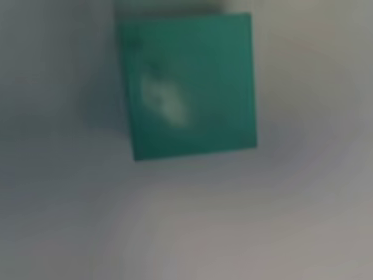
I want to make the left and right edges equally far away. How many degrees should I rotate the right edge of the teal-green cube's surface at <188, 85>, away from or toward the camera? turn it toward the camera by 8°
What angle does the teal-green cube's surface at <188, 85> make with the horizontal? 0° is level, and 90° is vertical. 3°
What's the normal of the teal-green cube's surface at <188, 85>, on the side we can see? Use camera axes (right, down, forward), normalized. x=0.14, y=0.05, z=-0.99
